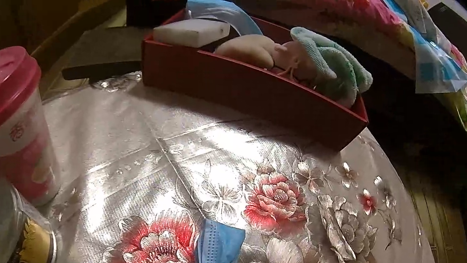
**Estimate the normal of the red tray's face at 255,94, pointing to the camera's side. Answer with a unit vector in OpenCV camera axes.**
[-0.20, 0.69, -0.70]

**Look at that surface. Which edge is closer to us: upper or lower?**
upper

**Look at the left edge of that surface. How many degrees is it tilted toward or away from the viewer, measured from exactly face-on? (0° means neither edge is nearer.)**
10 degrees away

